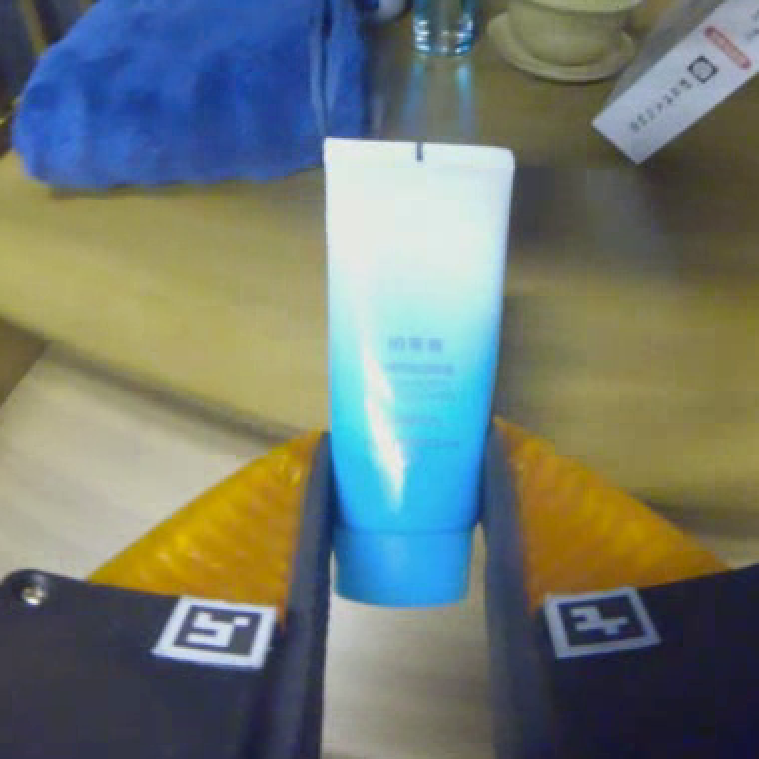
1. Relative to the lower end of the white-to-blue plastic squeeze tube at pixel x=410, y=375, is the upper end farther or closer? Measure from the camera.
Closer.
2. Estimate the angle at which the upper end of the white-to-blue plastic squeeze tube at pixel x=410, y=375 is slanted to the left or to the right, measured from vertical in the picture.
3 deg right.
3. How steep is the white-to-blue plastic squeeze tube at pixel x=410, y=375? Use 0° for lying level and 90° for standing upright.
45 deg.
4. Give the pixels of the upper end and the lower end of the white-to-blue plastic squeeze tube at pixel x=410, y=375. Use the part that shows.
x=420, y=141 and x=399, y=606
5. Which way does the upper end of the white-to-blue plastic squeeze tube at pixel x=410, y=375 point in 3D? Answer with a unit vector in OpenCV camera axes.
(0.03, -0.95, -0.31)
